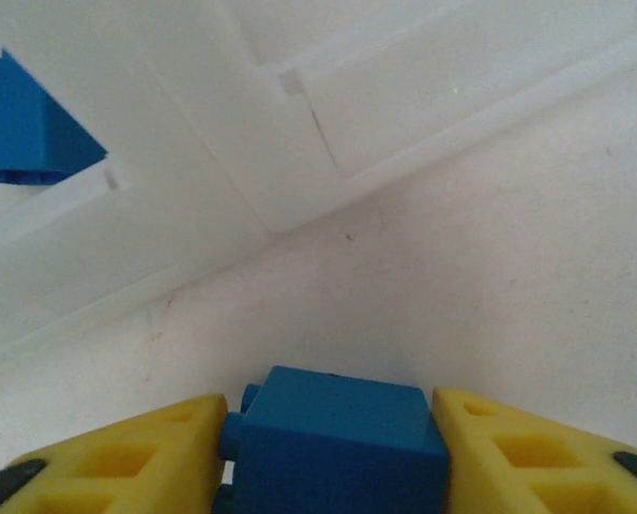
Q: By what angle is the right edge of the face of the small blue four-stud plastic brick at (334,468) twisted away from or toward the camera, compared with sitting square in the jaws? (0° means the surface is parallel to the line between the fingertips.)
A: 0 degrees.
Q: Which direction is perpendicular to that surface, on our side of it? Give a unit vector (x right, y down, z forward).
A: x=-0.01, y=0.01, z=-1.00
